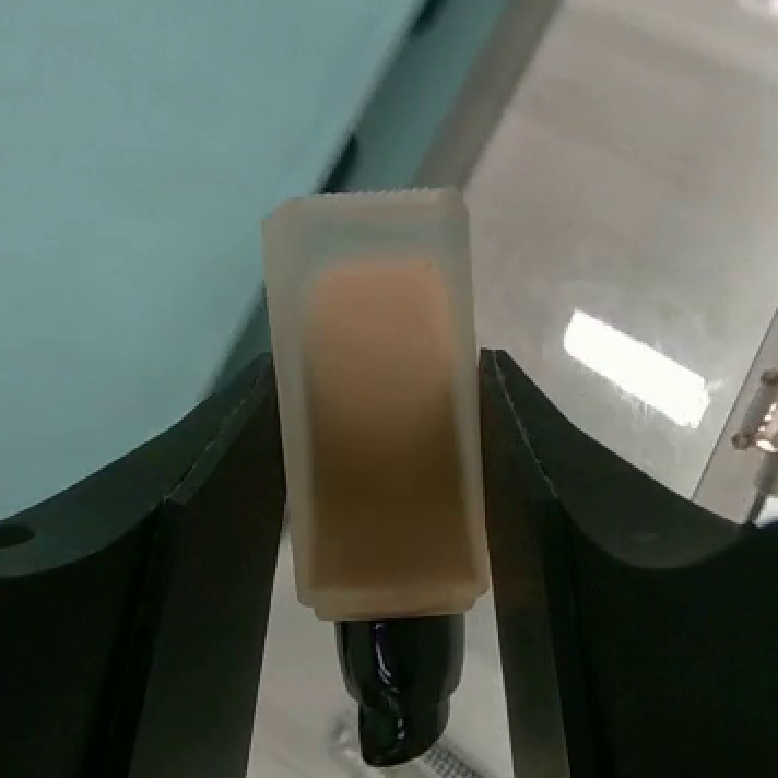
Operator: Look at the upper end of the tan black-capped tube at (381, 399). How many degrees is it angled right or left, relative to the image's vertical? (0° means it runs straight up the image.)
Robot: 3 deg left
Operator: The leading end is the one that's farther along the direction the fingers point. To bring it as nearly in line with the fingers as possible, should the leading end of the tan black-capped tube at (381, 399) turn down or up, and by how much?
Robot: turn it 41 deg down
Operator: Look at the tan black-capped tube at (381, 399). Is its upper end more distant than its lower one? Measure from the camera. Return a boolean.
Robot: false
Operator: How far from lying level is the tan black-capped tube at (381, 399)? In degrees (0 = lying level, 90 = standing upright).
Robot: 15 deg
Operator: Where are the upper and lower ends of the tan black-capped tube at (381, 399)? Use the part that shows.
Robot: (370, 192) and (394, 620)
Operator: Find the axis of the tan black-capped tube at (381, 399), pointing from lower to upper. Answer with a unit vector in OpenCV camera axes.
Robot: [-0.06, -0.98, -0.17]
